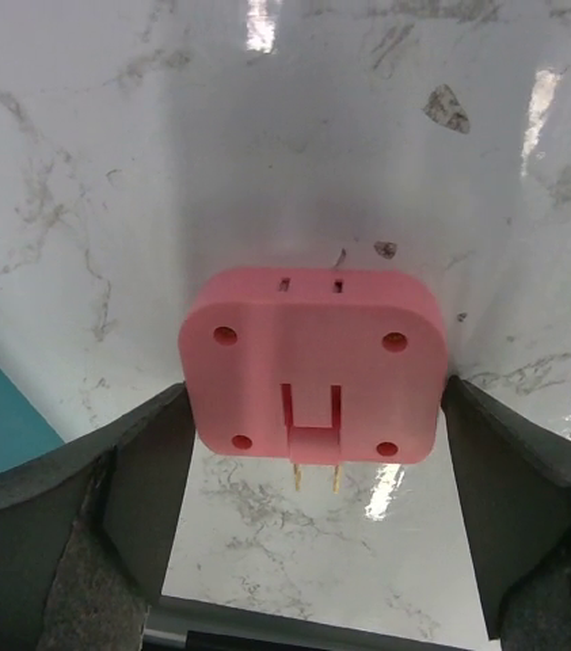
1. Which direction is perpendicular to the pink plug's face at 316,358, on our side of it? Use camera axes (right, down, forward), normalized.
[-0.13, 0.57, -0.81]
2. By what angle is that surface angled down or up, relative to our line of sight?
Down by 38°.
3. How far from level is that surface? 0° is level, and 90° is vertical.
1°.
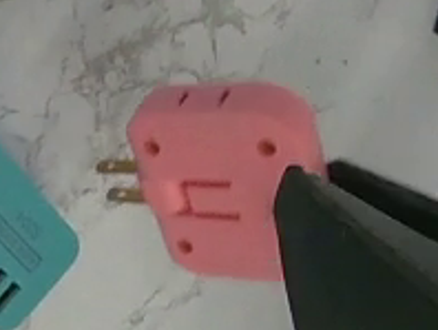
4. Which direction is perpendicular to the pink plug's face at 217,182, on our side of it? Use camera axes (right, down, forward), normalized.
[-0.34, 0.56, -0.75]
